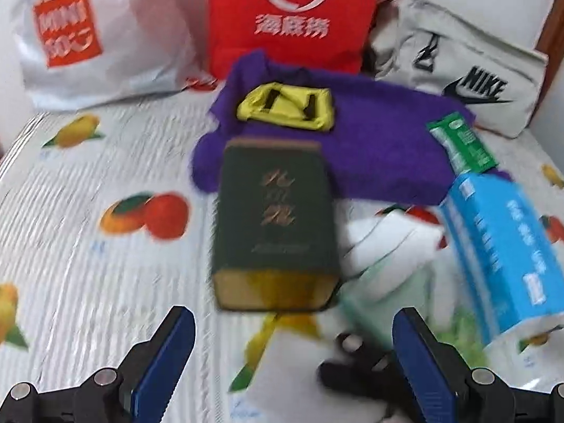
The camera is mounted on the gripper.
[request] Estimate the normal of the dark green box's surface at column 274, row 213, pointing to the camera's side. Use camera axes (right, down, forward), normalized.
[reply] (0.10, -0.64, -0.76)
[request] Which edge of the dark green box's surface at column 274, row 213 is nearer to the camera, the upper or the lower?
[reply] the lower edge
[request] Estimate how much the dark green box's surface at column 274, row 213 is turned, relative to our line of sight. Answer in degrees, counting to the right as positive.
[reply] 6
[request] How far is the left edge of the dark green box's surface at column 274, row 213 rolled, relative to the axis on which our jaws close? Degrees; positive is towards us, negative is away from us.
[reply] 6
